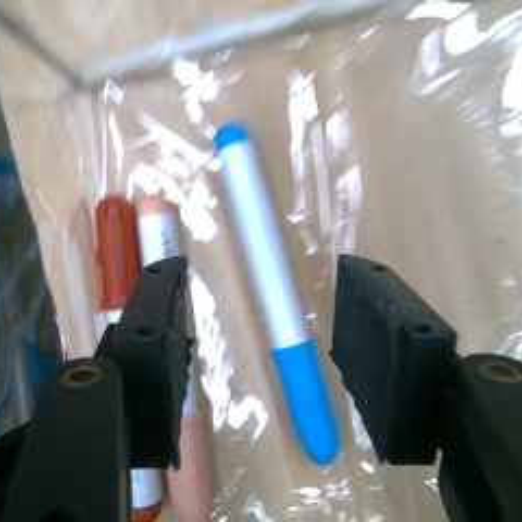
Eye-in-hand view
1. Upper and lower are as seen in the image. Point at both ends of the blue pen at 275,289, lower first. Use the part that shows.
325,464 and 228,123
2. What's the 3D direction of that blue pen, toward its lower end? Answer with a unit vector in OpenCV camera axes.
x=0.27, y=0.96, z=-0.08
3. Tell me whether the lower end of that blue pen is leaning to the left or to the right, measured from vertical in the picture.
Right.
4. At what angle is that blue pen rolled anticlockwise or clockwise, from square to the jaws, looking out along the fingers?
Anticlockwise by 17 deg.
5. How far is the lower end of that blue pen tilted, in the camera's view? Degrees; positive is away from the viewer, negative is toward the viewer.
-1
